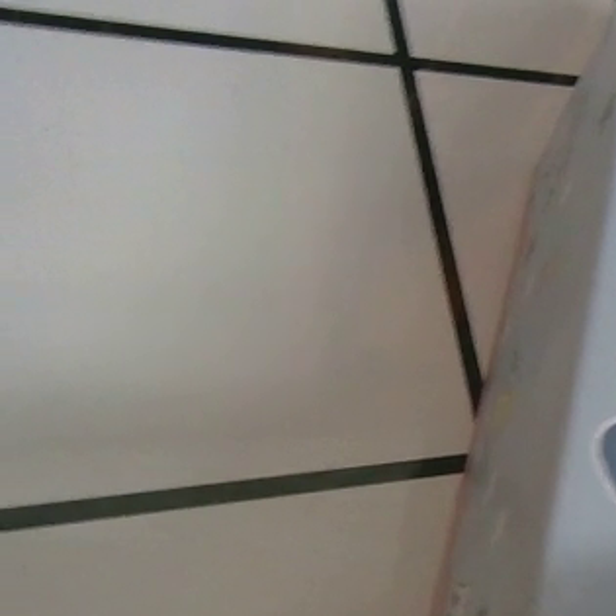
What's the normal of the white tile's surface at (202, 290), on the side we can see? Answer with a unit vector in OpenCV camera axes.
(0.06, -0.47, -0.88)
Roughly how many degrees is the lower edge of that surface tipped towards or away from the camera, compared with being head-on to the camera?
towards by 29 degrees
